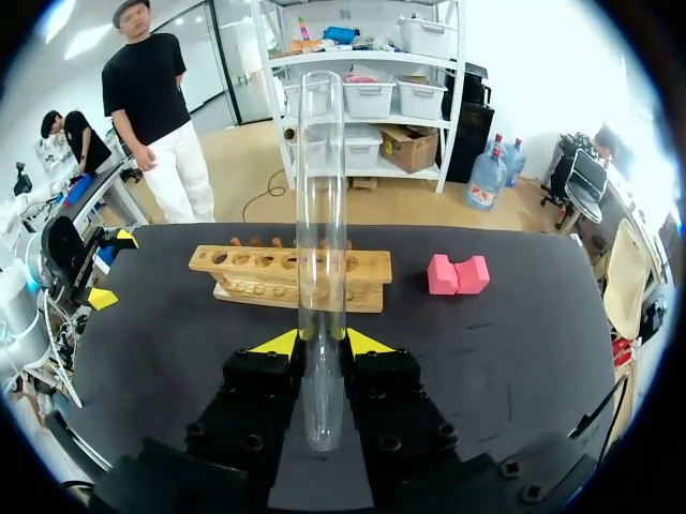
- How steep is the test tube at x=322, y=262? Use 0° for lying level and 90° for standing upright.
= 38°.
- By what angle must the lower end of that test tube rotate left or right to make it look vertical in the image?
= 0°.
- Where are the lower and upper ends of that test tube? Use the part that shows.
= x=325, y=451 and x=322, y=72
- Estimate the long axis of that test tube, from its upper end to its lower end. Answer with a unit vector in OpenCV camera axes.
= [0.00, 1.00, 0.03]
